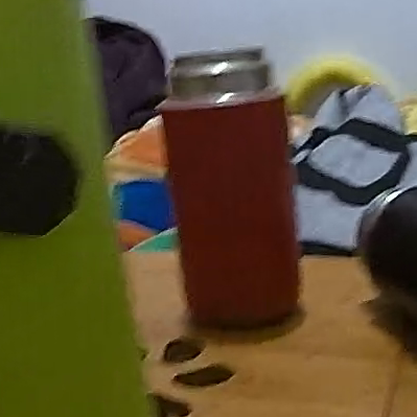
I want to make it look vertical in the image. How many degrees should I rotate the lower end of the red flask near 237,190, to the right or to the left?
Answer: Turn it left by 7°.
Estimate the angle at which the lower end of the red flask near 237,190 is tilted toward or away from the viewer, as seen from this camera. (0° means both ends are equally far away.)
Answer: Away by 14°.
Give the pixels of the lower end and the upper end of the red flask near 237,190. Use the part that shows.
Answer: 254,331 and 217,49
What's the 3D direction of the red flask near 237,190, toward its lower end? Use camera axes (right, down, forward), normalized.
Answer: [0.13, 0.96, 0.26]
